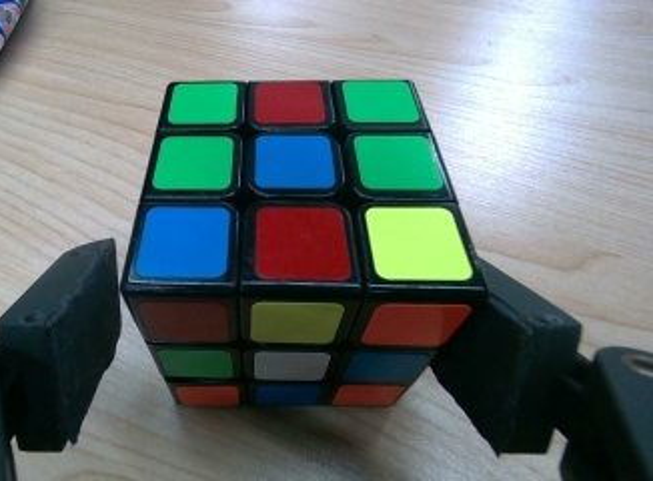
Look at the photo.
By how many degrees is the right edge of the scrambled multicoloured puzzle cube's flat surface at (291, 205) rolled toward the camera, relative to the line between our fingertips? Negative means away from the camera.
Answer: 1
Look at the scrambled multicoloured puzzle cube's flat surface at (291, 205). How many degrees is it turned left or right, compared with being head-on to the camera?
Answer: 7 degrees right.
